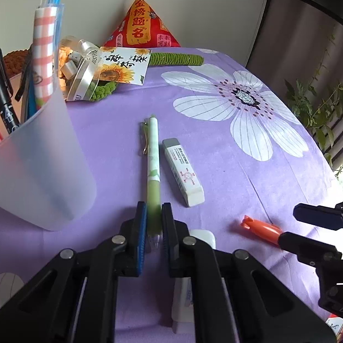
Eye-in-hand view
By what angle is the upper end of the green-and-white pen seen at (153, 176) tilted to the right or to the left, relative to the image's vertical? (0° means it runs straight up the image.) 1° left.
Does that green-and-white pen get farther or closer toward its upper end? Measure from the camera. Farther.
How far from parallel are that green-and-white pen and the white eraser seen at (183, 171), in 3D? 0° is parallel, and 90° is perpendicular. 17°.
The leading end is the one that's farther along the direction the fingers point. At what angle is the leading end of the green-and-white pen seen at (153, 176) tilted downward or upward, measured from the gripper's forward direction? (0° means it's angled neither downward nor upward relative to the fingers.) 41° up.
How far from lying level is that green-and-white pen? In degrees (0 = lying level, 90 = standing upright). 2°.
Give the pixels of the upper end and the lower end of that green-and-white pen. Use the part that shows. (151, 115) and (154, 238)
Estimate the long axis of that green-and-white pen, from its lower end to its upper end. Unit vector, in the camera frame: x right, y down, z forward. x=-0.08, y=-0.85, z=0.52
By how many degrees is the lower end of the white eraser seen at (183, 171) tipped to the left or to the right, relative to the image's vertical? 24° right.
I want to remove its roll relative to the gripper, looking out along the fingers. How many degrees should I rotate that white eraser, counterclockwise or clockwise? Turn it 25° CW.
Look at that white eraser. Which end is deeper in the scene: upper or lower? Upper.
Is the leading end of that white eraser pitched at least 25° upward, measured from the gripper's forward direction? Yes.
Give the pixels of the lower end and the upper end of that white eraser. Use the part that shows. (198, 205) and (167, 137)
